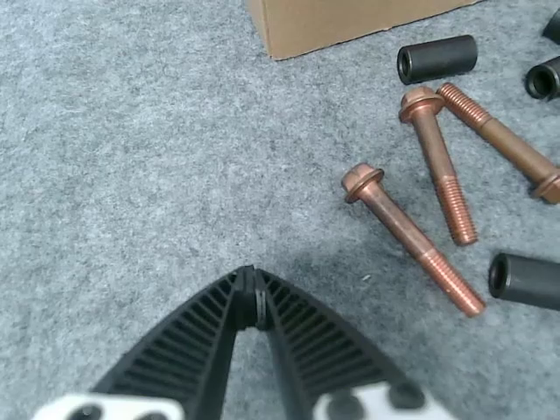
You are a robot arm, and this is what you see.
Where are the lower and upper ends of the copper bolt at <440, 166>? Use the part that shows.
<467, 244> and <414, 88>
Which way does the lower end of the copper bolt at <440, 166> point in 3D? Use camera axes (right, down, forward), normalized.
x=0.15, y=0.92, z=-0.35
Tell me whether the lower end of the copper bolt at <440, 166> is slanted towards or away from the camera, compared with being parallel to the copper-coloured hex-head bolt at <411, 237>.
towards
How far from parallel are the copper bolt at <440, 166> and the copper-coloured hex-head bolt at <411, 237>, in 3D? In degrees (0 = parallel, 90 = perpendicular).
28°
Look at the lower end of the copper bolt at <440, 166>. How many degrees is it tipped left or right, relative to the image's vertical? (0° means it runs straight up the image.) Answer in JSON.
{"direction": "right", "degrees": 18}
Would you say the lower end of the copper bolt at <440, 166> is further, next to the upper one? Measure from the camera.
no
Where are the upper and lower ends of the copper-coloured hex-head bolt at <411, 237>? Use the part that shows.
<350, 170> and <480, 313>
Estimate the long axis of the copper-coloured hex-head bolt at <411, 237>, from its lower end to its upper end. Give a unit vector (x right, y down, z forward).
x=-0.60, y=-0.75, z=0.30
